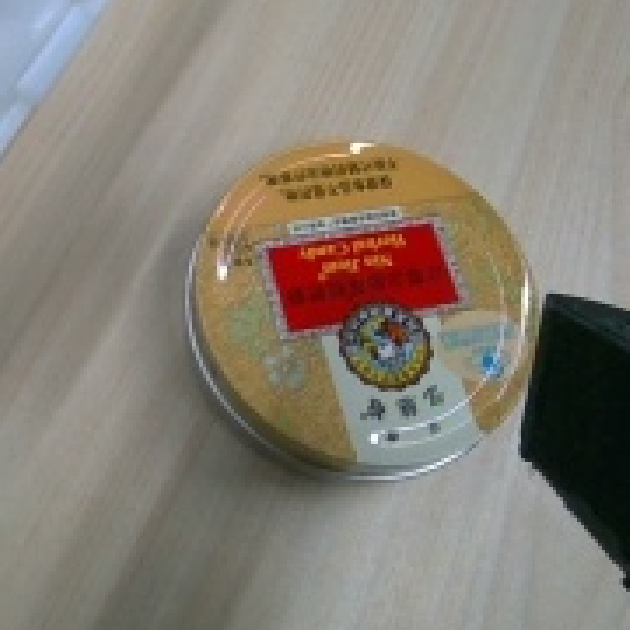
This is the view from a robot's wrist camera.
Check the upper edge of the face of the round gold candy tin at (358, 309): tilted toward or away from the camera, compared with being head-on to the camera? Away from the camera.
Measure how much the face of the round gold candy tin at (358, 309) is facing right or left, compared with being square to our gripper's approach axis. Right by 6 degrees.
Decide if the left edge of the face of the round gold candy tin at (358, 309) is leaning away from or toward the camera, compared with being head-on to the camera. Toward the camera.
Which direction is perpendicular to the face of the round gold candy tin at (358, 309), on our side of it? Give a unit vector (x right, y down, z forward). (0.26, -0.35, -0.90)
